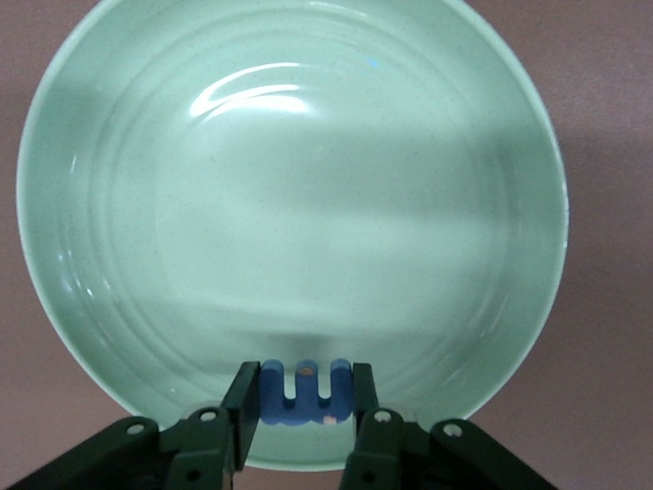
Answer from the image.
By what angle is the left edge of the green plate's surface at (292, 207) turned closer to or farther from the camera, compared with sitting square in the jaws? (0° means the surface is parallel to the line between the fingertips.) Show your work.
Normal (right, down, forward): (-0.05, 0.30, -0.95)
Line between the fingertips: (1.00, -0.02, -0.01)
Result: 3° farther

